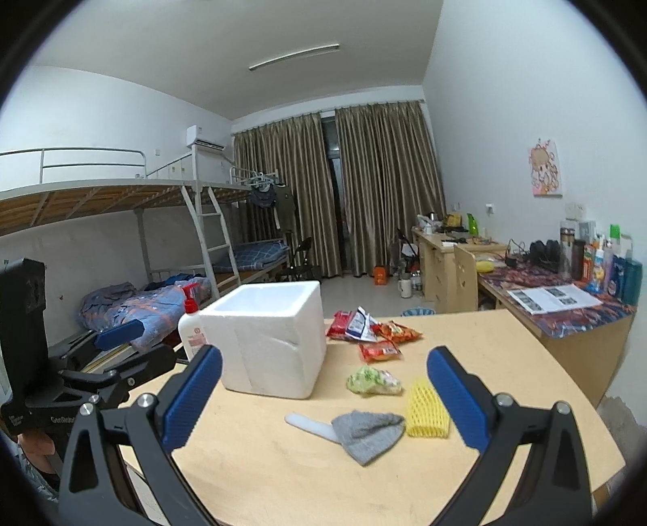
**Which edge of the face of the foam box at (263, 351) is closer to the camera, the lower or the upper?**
Upper

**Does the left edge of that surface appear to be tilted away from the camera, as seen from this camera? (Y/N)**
Y

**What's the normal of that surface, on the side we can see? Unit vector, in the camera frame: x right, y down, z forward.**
(-0.17, 0.21, -0.96)

